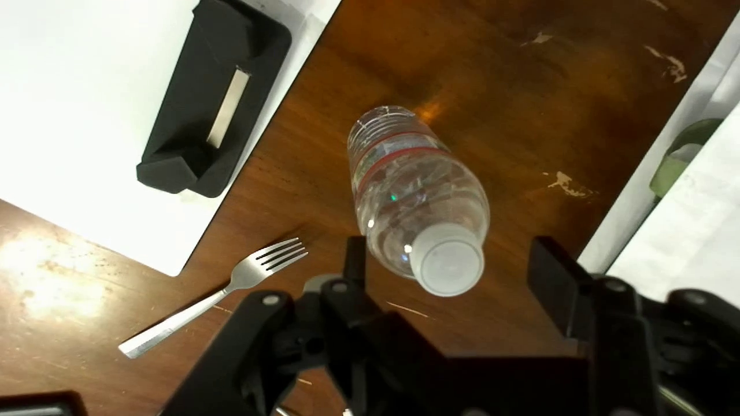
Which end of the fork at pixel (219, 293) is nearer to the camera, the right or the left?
right
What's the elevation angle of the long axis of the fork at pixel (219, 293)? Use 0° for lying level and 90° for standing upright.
0 deg
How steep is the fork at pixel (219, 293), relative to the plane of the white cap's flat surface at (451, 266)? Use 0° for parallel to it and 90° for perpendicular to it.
4 deg
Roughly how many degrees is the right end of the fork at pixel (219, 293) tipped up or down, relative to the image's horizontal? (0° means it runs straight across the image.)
33 deg up
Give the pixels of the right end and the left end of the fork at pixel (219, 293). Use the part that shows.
(300, 240) and (123, 356)
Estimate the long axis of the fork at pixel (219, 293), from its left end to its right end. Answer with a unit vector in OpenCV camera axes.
x=0.83, y=-0.54, z=-0.13
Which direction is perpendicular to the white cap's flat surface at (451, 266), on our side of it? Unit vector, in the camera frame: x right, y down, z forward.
x=0.14, y=0.33, z=-0.93
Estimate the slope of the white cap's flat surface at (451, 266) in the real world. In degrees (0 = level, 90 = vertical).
5 deg
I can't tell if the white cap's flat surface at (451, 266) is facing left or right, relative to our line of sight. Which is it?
right
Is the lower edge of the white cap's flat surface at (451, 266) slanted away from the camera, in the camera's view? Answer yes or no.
yes
